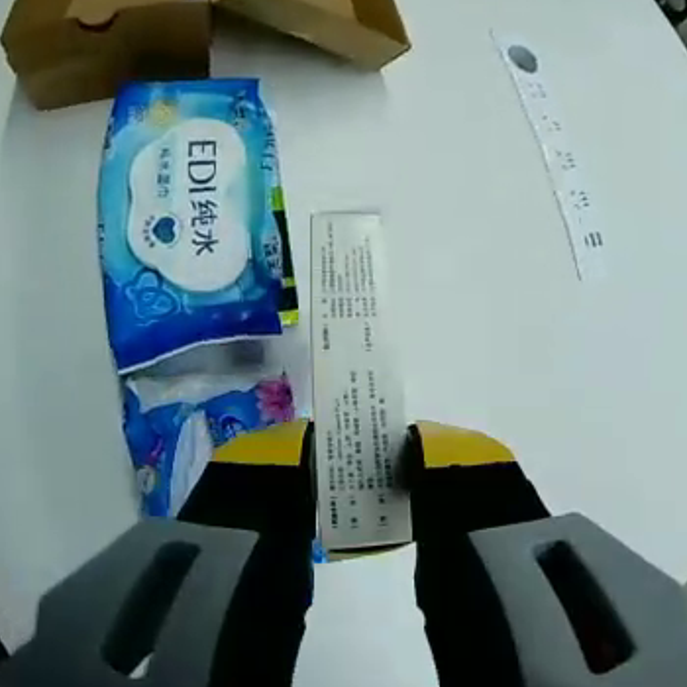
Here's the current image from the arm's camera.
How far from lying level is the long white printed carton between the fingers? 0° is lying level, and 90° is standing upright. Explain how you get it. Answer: Ends: lower (366,551); upper (343,211)
Axis, upper to lower (right, down, forward): x=0.05, y=0.93, z=-0.35
Up: x=0.21, y=-0.06, z=-0.97
Result: 17°
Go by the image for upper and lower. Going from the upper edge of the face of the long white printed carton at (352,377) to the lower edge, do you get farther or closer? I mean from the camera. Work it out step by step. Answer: Normal (right, down, forward): x=0.02, y=-0.35, z=-0.94
Result: closer
